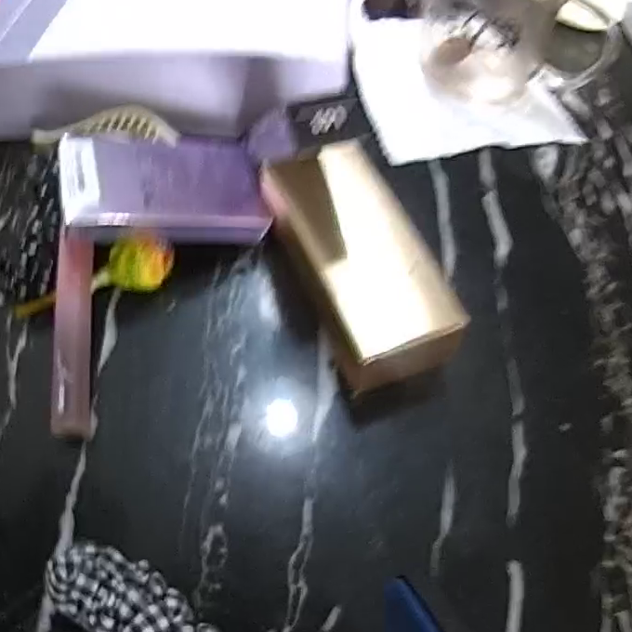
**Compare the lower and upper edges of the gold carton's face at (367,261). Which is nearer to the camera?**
lower

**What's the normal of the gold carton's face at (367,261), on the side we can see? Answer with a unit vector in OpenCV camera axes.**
x=0.03, y=-0.49, z=-0.87

